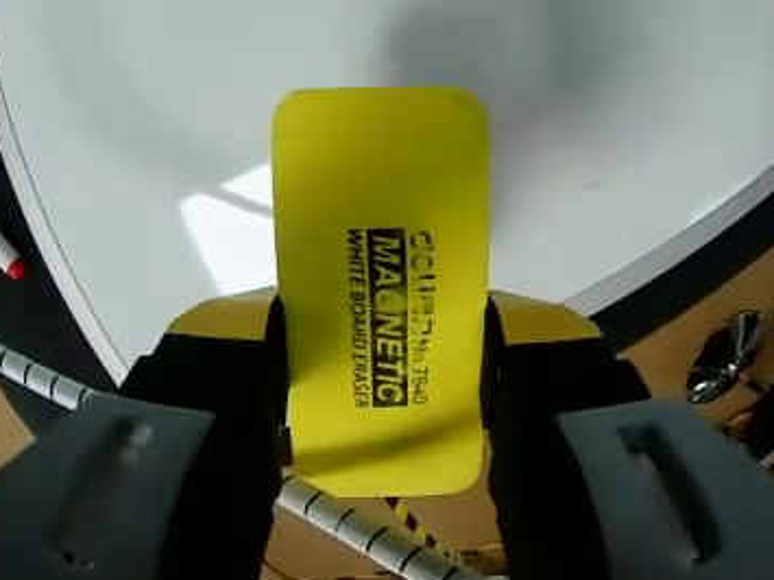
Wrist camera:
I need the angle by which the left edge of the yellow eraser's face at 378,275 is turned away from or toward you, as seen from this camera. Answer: 1 deg away
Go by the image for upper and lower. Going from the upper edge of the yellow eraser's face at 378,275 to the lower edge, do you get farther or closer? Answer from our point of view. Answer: farther
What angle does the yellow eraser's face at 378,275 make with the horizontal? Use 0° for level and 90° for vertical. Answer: 13 deg
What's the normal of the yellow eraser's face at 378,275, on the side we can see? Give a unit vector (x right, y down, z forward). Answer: (0.00, 0.23, -0.97)
